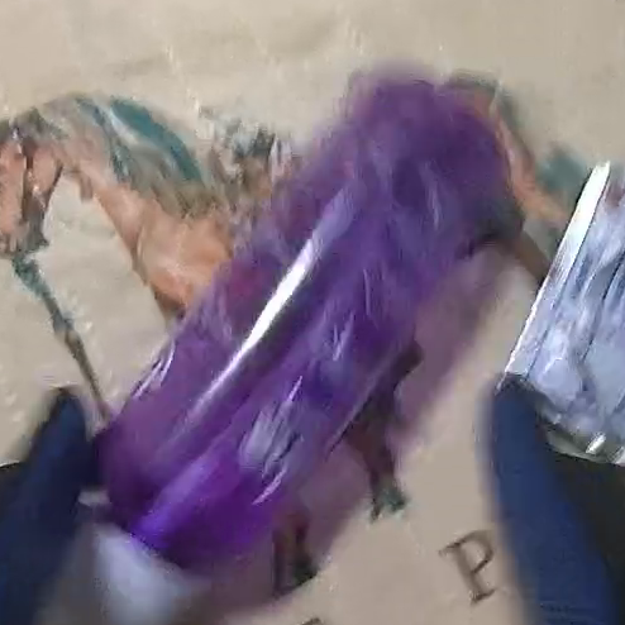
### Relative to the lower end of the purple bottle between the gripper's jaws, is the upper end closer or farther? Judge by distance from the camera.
farther

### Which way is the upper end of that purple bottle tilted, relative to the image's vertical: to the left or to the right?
to the right

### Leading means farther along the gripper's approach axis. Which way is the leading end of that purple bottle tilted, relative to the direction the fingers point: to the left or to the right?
to the right

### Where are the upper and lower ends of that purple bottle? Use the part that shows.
(467, 97) and (134, 542)

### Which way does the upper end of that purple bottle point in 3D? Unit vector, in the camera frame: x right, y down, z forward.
[0.57, -0.77, 0.30]

